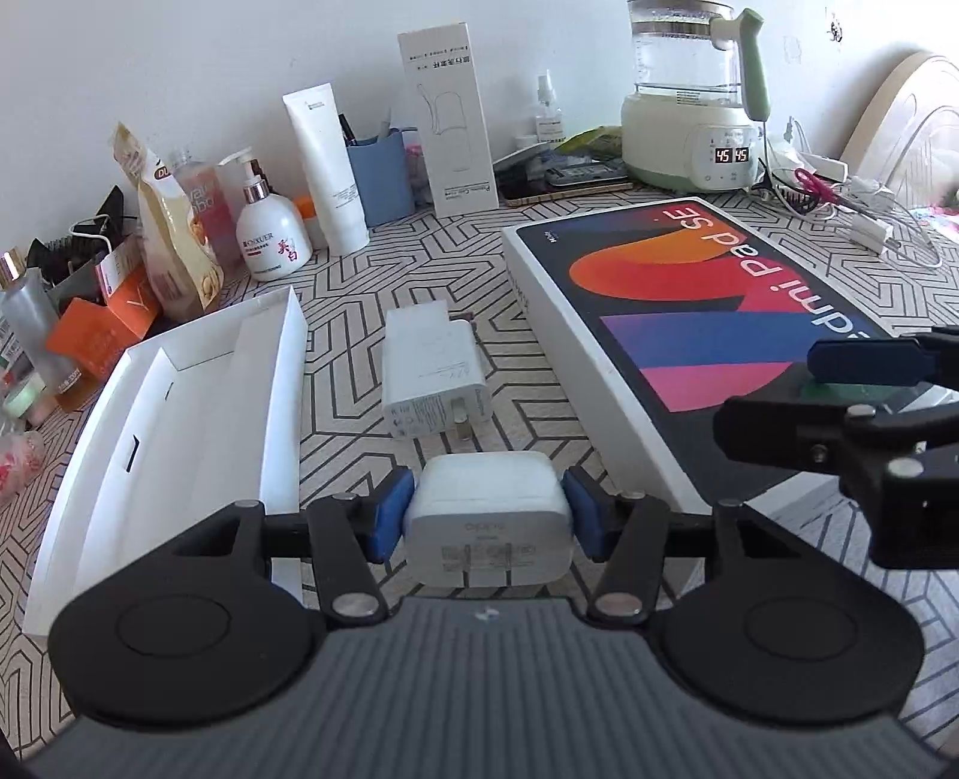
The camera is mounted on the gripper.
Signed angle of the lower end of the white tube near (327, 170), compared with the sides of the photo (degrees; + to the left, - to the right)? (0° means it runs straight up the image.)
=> -14
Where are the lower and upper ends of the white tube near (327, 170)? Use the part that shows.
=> (350, 253) and (308, 87)
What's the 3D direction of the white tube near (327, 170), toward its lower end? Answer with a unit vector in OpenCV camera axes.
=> [0.16, 0.78, 0.60]
